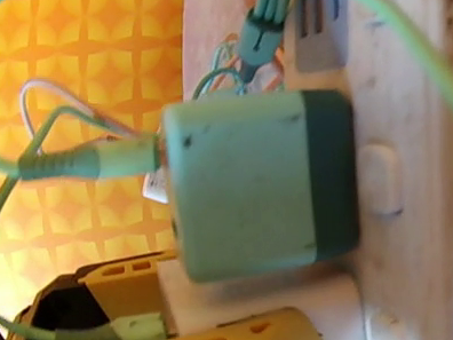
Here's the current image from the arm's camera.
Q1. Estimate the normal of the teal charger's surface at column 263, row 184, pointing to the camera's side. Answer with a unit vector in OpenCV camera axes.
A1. x=0.14, y=0.12, z=-0.98

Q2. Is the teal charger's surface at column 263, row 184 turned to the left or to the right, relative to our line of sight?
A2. right

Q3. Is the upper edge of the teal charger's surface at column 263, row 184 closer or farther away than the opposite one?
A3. closer

